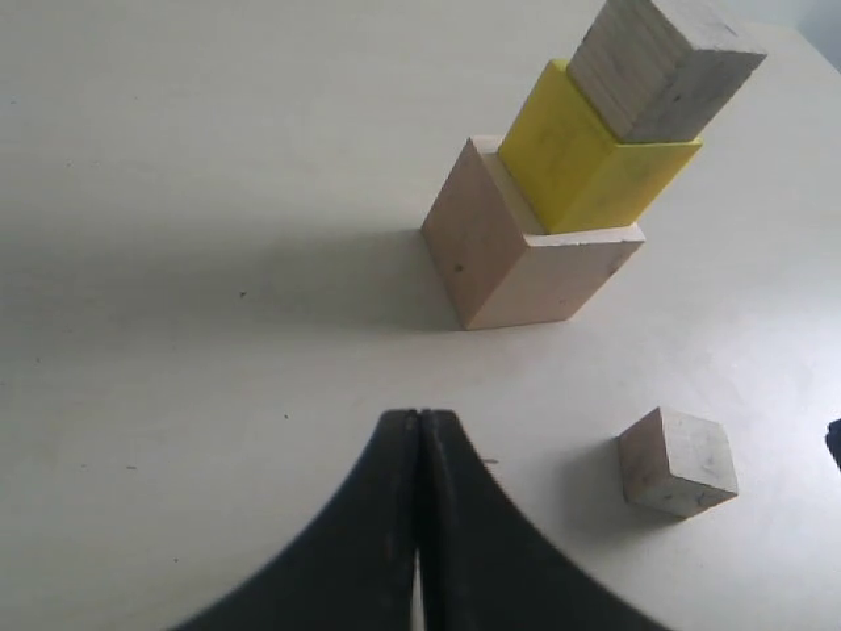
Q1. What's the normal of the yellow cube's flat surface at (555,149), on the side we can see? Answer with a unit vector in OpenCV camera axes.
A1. x=-0.86, y=0.15, z=-0.49

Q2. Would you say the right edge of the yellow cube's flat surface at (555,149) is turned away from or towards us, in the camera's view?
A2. Towards us

